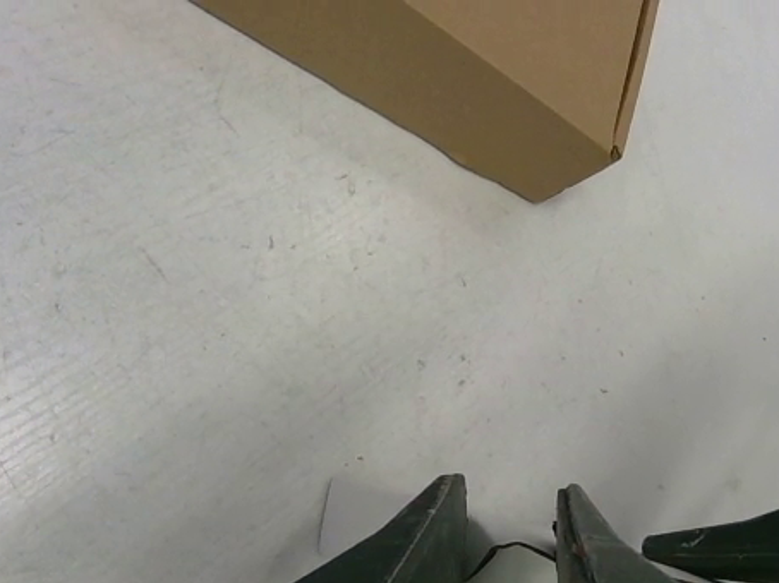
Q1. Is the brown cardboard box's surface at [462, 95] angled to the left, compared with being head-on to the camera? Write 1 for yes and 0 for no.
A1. 1

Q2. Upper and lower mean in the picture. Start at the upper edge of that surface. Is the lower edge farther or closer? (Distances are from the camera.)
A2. farther

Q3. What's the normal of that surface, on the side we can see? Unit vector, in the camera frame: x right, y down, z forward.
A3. x=-0.26, y=0.86, z=-0.43

